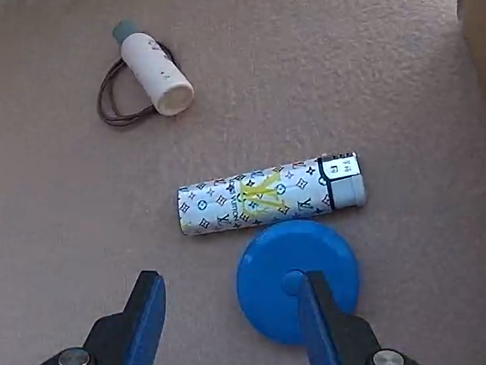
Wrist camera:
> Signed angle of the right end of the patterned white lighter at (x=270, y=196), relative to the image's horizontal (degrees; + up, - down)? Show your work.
Ends: right (x=362, y=176); left (x=177, y=214)
Result: 12
